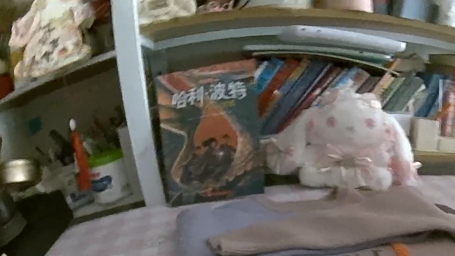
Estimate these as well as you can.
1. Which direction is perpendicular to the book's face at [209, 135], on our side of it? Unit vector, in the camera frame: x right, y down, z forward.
x=-0.18, y=-0.07, z=-0.98
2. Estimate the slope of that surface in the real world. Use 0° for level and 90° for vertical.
76 degrees.
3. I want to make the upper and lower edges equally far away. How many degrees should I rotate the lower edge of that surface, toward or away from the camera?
Turn it 3 degrees away from the camera.
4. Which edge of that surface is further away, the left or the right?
The left edge.
